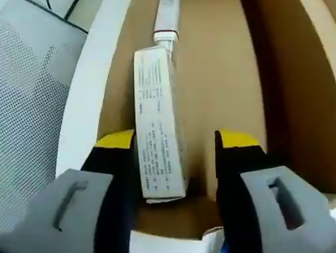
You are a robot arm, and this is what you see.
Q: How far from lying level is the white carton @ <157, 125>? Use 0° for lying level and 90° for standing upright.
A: 2 deg
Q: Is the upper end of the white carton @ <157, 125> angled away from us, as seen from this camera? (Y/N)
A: Y
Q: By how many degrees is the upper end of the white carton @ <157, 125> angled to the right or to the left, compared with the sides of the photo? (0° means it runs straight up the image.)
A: left by 7 deg
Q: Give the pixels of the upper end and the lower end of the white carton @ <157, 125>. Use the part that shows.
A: <150, 47> and <169, 201>
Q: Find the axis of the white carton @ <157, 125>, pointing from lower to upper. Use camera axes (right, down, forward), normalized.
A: x=-0.13, y=-0.97, z=0.22
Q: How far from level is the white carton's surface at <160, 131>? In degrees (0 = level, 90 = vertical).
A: 5 deg
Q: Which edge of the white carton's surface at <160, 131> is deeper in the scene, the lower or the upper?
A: upper
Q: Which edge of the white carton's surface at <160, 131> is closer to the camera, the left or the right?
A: right
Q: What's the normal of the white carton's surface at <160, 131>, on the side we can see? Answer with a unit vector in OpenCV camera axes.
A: x=-0.12, y=-0.20, z=-0.97
